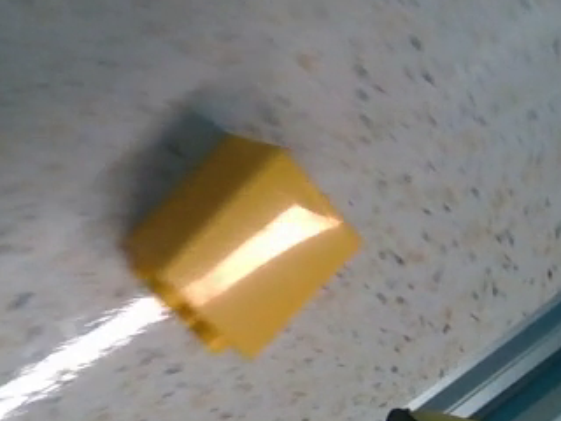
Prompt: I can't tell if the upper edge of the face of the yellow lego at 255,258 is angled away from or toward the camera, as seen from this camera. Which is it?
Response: Toward

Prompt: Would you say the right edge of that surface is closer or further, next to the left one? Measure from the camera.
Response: Further

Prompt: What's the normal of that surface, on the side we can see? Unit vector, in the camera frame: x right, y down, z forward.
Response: [0.43, 0.21, -0.88]

